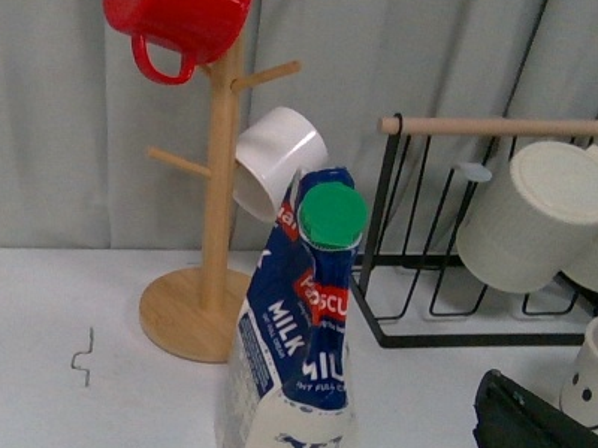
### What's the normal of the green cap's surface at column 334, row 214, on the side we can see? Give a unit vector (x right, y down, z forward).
[0.10, -0.52, -0.85]

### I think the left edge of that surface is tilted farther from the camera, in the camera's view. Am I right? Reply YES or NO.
NO

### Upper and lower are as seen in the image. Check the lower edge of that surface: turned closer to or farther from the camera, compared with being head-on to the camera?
Closer

